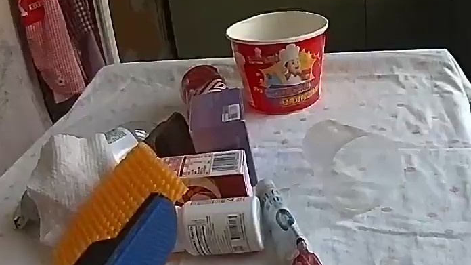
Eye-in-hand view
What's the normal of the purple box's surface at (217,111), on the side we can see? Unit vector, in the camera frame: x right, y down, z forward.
[-0.19, -0.84, -0.51]
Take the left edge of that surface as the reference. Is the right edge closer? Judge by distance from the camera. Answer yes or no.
yes
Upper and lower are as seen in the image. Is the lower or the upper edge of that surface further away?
the upper edge
